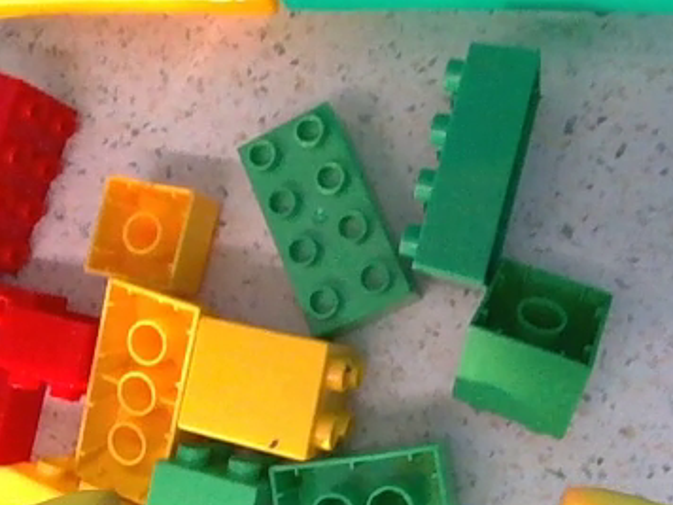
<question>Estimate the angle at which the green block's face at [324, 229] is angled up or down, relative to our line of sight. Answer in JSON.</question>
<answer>{"direction": "up", "degrees": 10}</answer>
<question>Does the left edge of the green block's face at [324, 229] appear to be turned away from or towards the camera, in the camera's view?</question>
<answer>away</answer>
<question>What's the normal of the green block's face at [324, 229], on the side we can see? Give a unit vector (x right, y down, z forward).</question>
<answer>x=-0.28, y=-0.14, z=-0.95</answer>
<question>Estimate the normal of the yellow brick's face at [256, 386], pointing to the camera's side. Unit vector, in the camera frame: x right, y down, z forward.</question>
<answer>x=-0.26, y=-0.16, z=-0.95</answer>
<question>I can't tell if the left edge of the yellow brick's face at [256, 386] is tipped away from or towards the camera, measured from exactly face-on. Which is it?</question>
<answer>away</answer>
